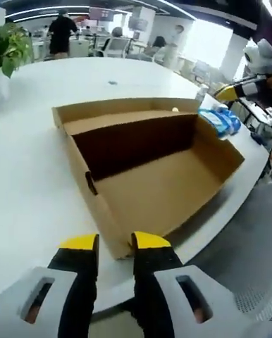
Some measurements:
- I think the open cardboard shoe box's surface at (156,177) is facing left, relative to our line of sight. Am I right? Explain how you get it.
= Normal (right, down, forward): [0.26, -0.56, -0.78]
Result: nope
